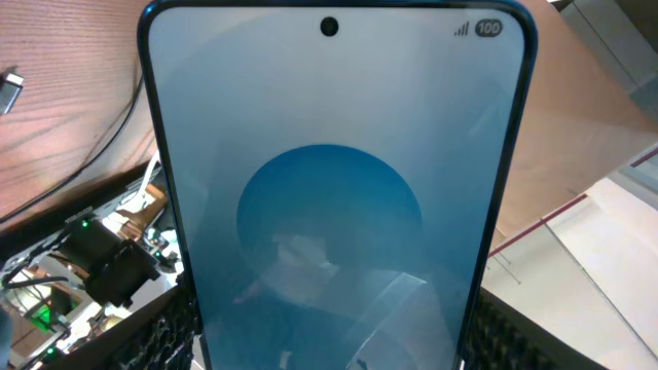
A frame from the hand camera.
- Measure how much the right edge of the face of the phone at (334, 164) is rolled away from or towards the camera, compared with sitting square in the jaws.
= 3° towards the camera
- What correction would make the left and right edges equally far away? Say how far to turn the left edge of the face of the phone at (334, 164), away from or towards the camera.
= Turn it 2° towards the camera
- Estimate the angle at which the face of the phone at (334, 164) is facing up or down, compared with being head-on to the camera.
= 18° down
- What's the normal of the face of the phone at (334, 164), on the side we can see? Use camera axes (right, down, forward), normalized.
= x=-0.05, y=0.36, z=-0.93
